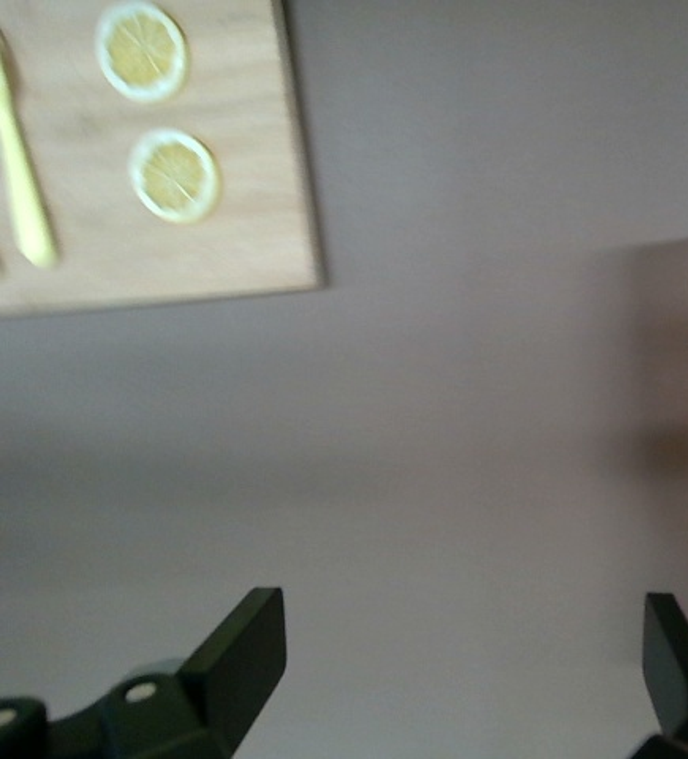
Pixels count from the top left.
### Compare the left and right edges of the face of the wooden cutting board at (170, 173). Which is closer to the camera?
the right edge

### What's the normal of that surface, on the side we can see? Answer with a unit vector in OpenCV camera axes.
x=-0.31, y=0.24, z=-0.92

